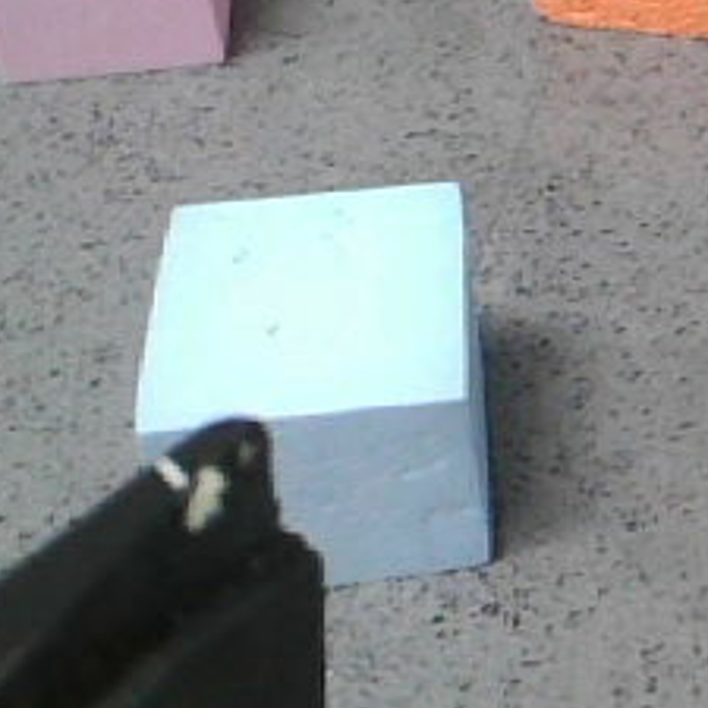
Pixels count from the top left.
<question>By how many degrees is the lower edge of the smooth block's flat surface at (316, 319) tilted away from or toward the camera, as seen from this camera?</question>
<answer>toward the camera by 41°</answer>
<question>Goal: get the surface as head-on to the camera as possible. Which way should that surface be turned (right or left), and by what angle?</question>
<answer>turn it right by 11°</answer>
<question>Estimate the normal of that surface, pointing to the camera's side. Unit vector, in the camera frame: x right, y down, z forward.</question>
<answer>x=-0.14, y=-0.63, z=-0.76</answer>
